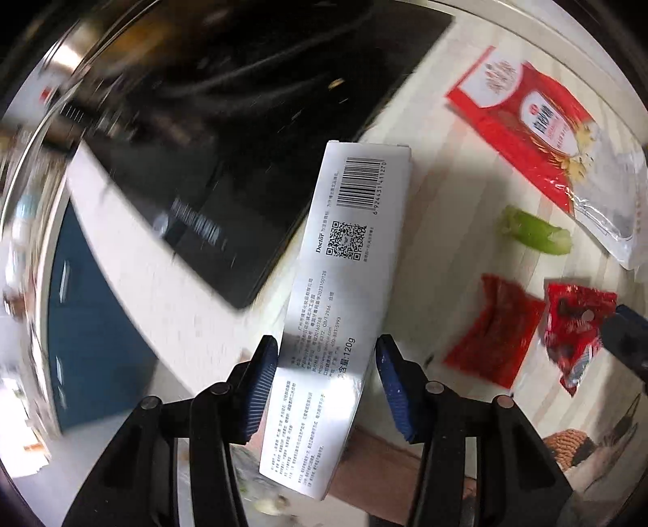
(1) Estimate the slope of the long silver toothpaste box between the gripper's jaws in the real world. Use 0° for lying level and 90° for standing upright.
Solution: 0°.
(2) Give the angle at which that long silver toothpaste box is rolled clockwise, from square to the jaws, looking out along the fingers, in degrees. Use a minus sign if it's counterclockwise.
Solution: 13
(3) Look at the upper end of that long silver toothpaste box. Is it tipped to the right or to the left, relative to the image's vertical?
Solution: To the right.
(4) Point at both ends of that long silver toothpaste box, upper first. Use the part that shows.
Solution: x=371, y=138 and x=288, y=492
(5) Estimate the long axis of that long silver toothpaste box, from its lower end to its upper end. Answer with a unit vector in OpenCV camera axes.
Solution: [0.22, -0.97, 0.05]
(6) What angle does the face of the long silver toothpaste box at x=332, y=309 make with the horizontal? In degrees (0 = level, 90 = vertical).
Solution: 5°.
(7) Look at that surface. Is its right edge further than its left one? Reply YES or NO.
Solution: NO
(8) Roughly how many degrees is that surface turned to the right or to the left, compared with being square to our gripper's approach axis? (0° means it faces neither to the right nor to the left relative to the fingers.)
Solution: 19° to the left.
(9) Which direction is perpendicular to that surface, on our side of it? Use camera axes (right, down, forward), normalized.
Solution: [-0.30, -0.12, -0.94]
